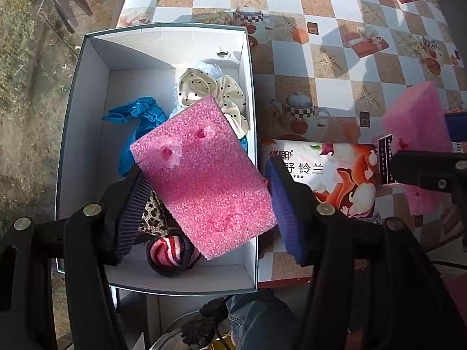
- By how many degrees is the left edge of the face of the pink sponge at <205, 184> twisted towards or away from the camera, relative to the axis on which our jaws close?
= towards by 1°
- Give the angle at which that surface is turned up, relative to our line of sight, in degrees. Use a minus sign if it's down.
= -18
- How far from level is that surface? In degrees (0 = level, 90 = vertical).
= 19°
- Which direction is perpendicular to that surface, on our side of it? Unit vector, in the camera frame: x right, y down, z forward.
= (0.13, 0.27, -0.95)
